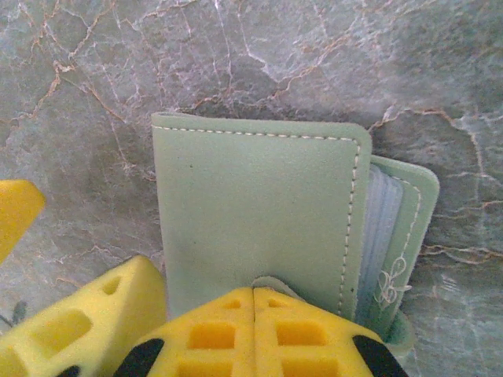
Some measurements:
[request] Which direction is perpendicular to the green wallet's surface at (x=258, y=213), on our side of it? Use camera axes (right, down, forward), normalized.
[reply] [-0.42, 0.29, -0.86]
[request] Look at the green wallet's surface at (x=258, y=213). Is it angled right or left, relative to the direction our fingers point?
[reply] left
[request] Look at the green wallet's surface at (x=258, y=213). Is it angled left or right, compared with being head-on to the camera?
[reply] left
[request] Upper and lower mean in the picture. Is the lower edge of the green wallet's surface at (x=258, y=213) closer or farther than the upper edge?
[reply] farther
